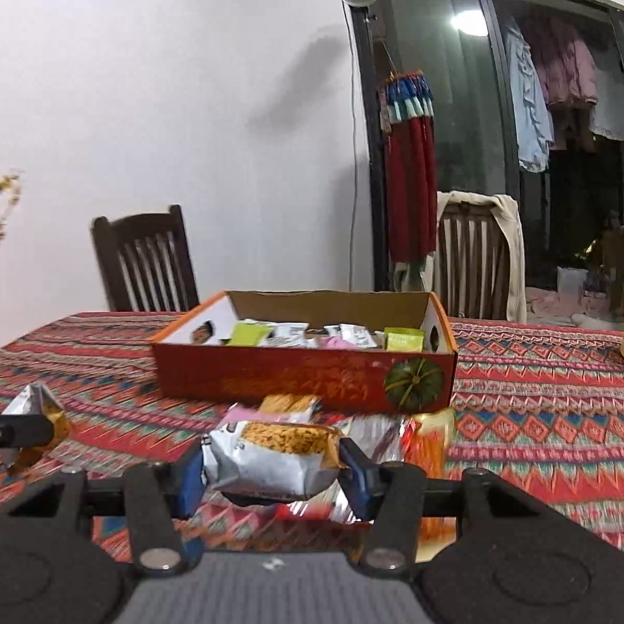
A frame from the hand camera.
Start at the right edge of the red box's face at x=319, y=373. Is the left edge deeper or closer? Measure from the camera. deeper
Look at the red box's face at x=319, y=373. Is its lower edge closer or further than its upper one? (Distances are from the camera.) further
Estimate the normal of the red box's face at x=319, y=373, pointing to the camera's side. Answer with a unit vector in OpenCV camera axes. (-0.19, 0.32, -0.93)
